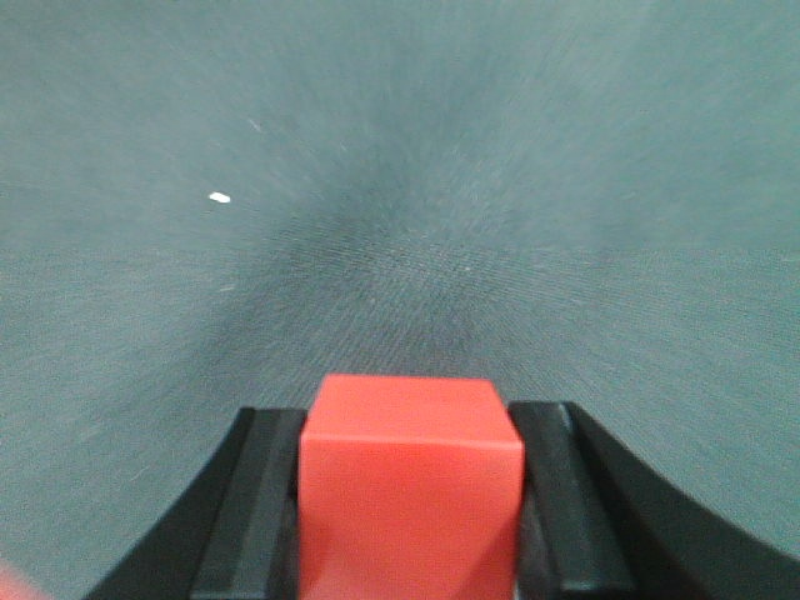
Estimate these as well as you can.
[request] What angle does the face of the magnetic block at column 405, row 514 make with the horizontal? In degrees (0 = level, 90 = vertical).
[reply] 31°
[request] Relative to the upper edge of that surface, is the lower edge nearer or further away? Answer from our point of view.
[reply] further away
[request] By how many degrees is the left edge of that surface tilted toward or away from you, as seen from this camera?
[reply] 1° toward
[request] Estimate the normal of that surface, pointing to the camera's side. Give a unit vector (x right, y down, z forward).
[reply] x=0.00, y=0.28, z=-0.96
